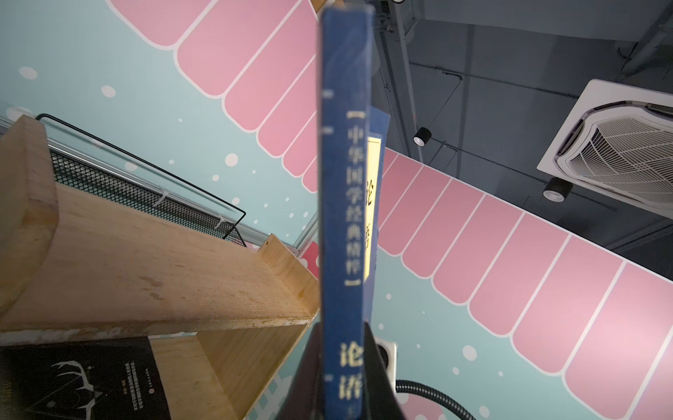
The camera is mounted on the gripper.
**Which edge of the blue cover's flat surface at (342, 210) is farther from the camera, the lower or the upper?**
The lower edge

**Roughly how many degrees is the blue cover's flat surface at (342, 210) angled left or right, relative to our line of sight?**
5° right

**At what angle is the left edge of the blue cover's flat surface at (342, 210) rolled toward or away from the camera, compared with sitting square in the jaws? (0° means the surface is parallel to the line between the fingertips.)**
3° toward the camera

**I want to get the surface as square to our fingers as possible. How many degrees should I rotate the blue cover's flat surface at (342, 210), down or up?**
Turn it 14° down

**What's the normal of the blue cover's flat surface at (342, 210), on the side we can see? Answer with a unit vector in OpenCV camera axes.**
[0.05, 0.24, -0.97]

